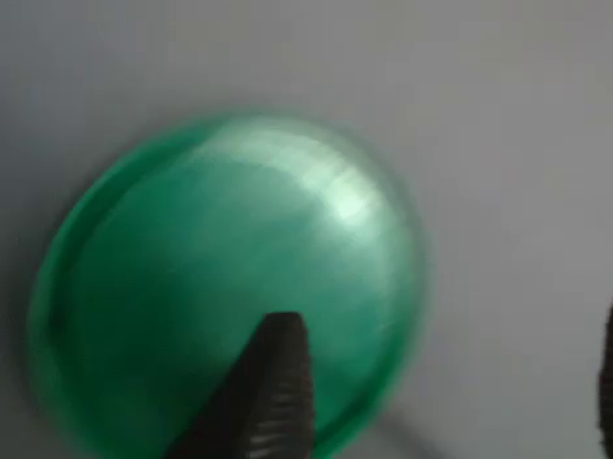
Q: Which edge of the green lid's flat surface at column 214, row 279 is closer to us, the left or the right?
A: Left
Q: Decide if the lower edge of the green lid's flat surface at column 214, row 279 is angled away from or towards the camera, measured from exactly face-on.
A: Away
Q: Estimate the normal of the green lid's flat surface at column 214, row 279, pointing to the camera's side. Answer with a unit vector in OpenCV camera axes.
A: x=0.24, y=0.20, z=-0.95
